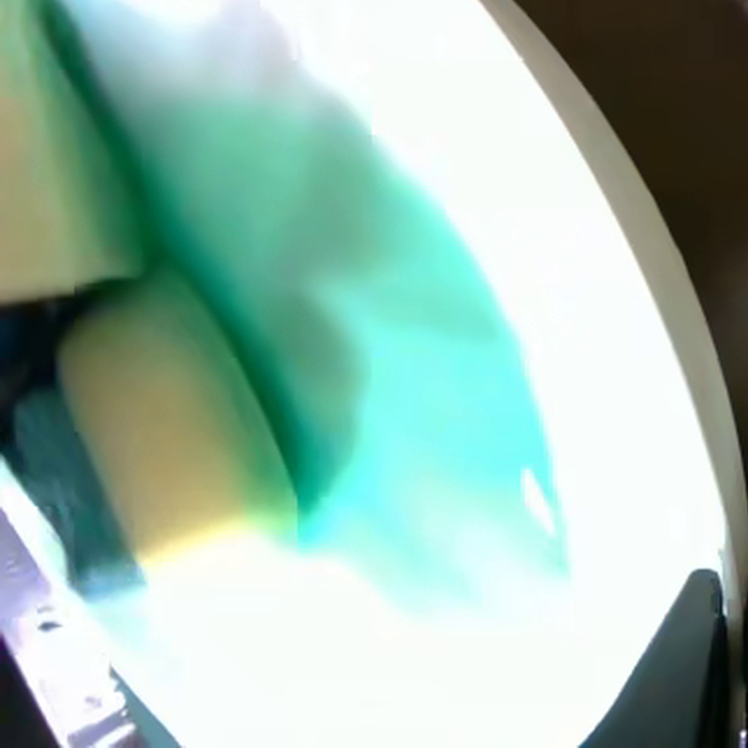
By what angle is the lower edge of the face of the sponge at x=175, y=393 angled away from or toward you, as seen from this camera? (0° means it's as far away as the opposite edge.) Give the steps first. Normal (right, down, forward): (0.06, -0.04, -1.00)
Result: toward by 1°
